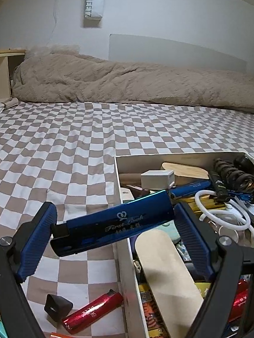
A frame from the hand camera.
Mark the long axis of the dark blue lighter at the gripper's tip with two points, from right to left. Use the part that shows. 172,202 and 50,244
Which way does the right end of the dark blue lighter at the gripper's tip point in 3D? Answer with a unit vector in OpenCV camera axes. (0.93, -0.32, 0.18)
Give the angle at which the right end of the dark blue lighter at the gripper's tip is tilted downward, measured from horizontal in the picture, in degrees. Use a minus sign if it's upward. -19
